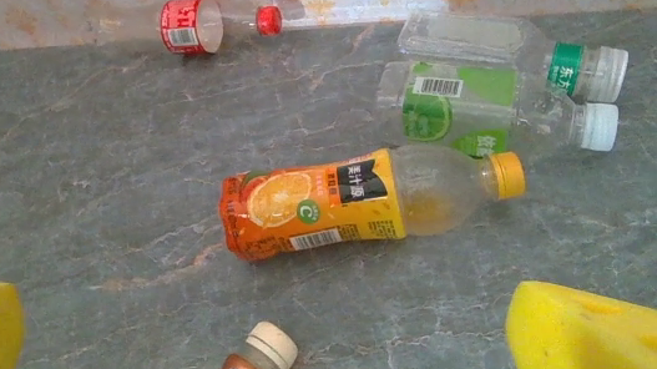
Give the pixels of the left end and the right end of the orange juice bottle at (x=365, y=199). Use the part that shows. (x=221, y=221) and (x=524, y=174)
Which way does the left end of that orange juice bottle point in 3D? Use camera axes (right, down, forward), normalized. (-0.99, 0.17, 0.05)
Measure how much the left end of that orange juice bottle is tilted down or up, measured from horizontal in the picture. down by 9 degrees
